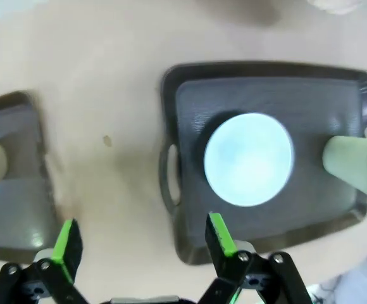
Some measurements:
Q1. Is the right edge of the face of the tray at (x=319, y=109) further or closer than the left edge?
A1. Further

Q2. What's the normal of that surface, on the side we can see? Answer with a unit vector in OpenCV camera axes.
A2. x=0.10, y=0.15, z=-0.98

